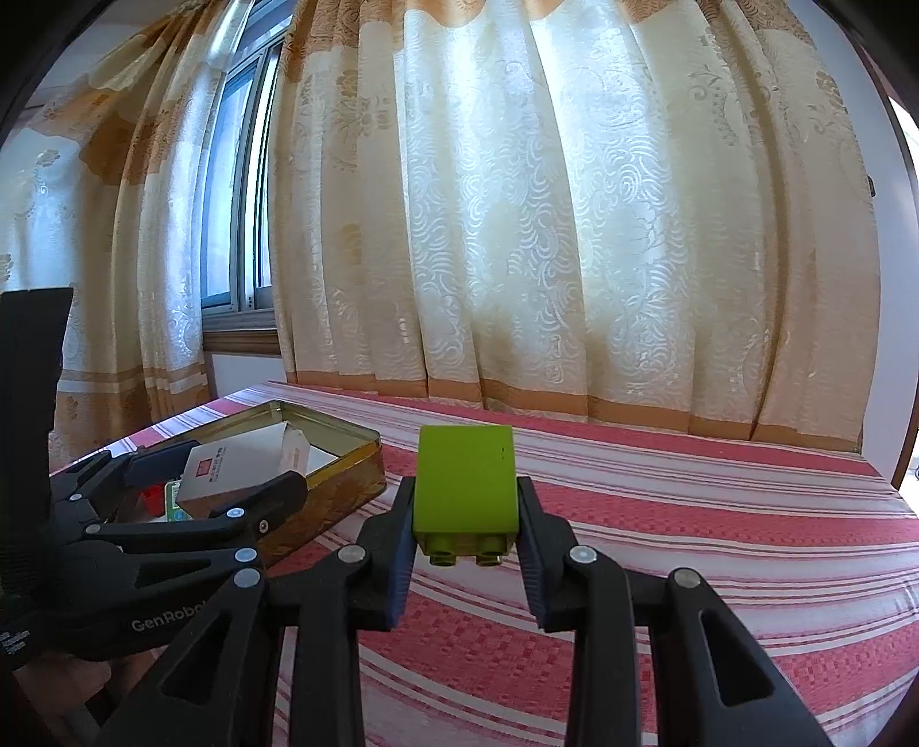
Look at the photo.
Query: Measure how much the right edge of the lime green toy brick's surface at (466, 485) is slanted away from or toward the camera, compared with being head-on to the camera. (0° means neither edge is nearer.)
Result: 0 degrees
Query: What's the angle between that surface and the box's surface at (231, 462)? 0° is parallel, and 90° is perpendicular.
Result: 12 degrees
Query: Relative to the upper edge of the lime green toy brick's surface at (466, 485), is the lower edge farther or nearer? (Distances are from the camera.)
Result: nearer
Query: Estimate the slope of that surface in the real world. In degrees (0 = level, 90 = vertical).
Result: 35 degrees
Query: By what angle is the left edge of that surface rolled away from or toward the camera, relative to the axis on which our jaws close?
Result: away from the camera by 1 degree
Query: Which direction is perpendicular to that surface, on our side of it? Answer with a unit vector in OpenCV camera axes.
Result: x=-0.02, y=-0.65, z=-0.76
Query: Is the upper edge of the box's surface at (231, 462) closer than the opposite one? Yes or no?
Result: no
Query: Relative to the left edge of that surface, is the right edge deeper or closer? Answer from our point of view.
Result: closer
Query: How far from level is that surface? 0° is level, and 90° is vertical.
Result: 29 degrees
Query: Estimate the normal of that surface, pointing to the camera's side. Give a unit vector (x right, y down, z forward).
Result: x=-0.18, y=-0.73, z=-0.66
